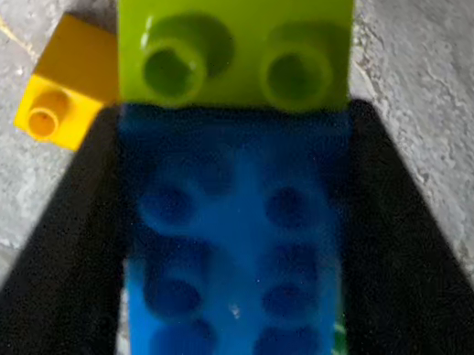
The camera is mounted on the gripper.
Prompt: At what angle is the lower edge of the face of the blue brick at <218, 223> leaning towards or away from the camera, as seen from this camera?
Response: 44 deg away

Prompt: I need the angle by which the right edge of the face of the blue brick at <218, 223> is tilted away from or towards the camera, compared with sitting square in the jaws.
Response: 1 deg away

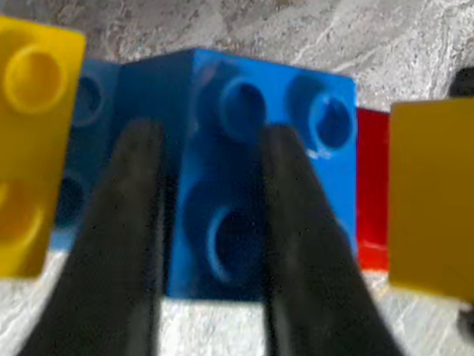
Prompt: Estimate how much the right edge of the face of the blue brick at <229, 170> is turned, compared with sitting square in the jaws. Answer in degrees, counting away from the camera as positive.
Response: 23

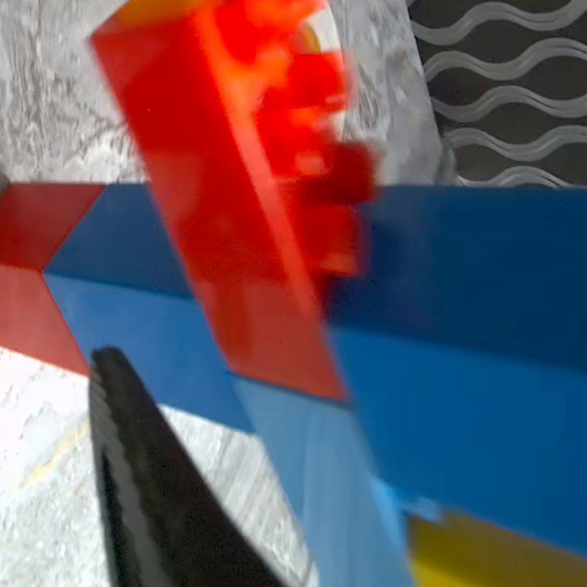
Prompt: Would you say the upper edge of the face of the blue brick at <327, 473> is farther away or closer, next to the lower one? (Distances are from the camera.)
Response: closer

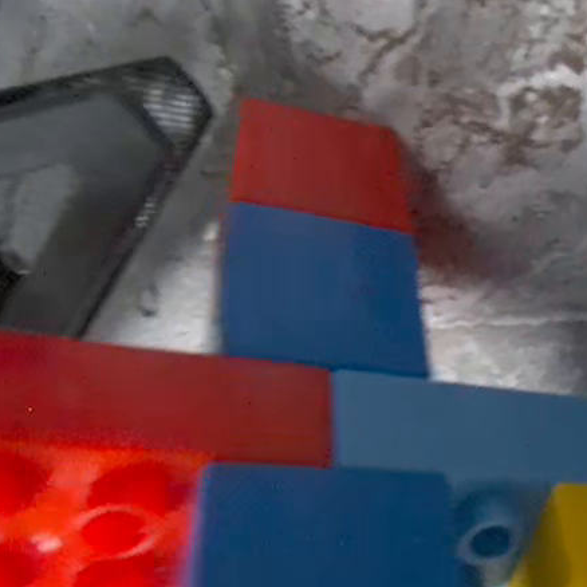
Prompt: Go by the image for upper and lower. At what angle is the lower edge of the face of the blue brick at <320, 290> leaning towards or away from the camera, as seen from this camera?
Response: 51 deg towards

